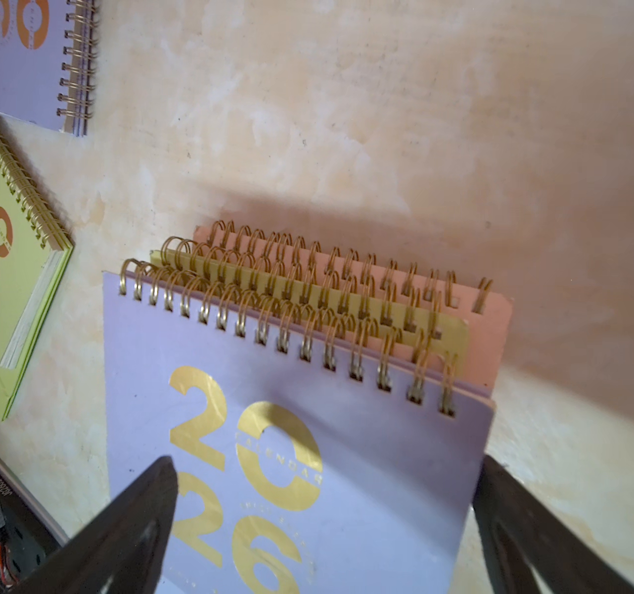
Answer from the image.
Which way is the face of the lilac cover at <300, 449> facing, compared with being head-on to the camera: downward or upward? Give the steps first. Normal (right, down, forward): (-0.44, 0.18, -0.88)
Result: Down.
